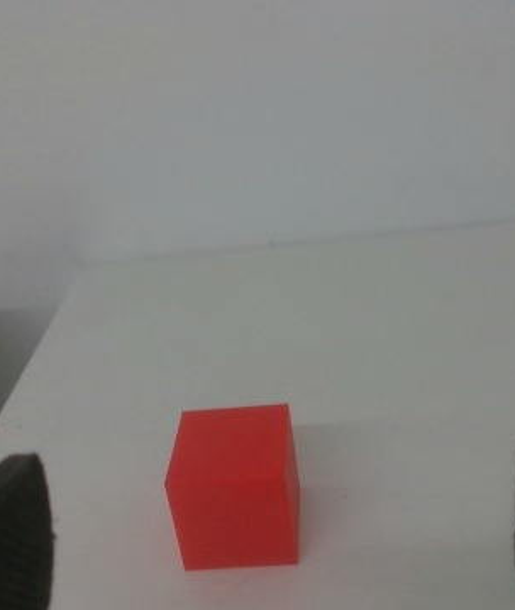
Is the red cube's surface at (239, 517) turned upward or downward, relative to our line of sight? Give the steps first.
Normal (right, down, forward): x=-0.02, y=0.46, z=-0.89
Result: Down
